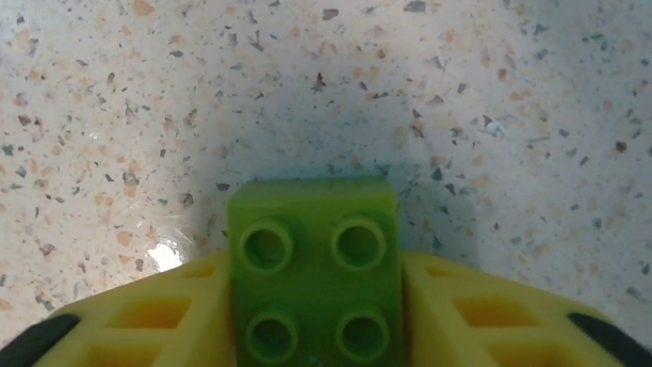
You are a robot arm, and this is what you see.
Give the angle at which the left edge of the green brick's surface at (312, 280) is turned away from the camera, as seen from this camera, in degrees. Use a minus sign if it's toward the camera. 2
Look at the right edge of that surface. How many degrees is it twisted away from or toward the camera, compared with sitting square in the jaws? 1 degree toward
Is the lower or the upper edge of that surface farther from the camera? lower
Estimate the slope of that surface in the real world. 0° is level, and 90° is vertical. 3 degrees
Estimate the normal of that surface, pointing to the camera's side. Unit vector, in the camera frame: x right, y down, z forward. (0.01, 0.17, -0.99)
